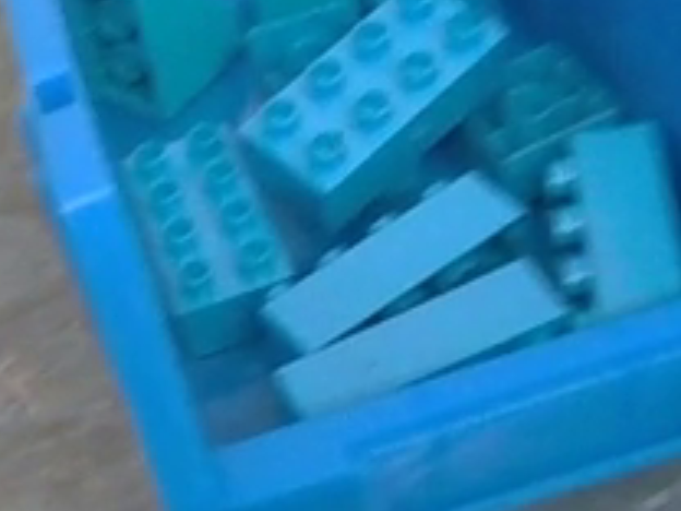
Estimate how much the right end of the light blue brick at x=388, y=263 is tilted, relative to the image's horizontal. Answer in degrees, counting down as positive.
-32

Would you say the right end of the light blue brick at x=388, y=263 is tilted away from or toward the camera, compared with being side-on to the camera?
away from the camera

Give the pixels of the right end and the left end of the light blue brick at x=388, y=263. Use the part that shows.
x=510, y=186 and x=272, y=336

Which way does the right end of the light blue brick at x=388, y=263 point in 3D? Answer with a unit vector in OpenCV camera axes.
x=0.81, y=-0.51, z=0.29

